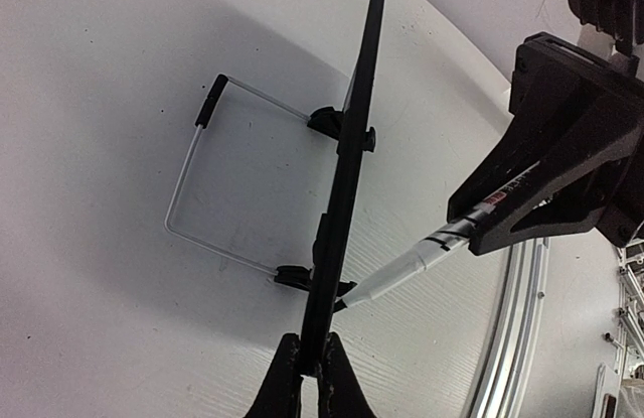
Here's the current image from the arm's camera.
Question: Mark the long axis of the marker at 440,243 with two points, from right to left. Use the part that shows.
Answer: 538,163 and 335,312

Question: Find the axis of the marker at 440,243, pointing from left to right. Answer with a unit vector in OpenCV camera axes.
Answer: (0.84, -0.54, -0.01)

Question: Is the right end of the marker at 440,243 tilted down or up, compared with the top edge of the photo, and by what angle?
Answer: Up by 36°

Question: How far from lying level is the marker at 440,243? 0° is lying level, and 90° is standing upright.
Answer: 32°

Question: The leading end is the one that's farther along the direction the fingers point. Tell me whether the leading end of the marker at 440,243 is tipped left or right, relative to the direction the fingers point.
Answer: Right

